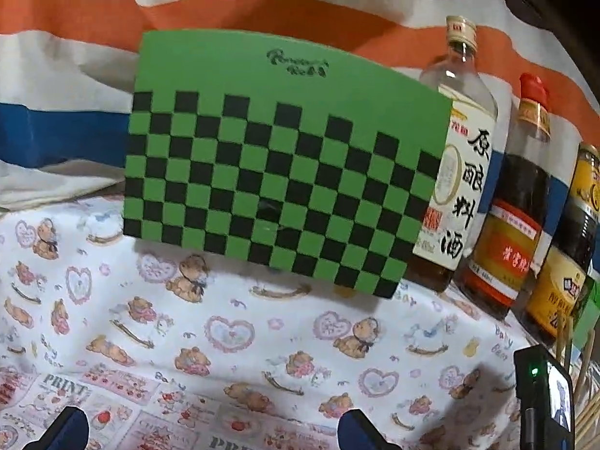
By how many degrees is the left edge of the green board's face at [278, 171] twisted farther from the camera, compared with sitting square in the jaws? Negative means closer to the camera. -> 14
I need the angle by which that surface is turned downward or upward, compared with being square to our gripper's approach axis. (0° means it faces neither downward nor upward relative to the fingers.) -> 20 degrees down
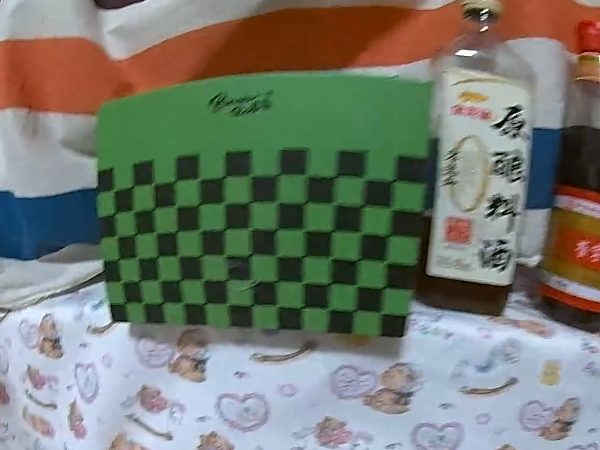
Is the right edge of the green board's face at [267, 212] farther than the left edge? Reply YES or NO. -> NO
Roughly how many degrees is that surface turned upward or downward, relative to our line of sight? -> 6 degrees down
